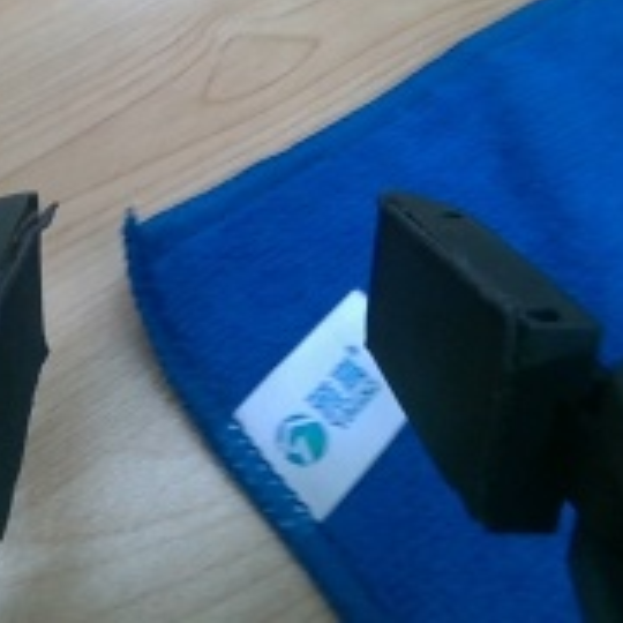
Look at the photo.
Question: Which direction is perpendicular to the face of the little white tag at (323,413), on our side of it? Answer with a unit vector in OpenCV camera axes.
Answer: (0.20, -0.37, -0.91)

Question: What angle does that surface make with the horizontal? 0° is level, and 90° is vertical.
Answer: 1°

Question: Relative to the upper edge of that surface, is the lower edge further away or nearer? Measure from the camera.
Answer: nearer

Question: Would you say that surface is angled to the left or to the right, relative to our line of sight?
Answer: right

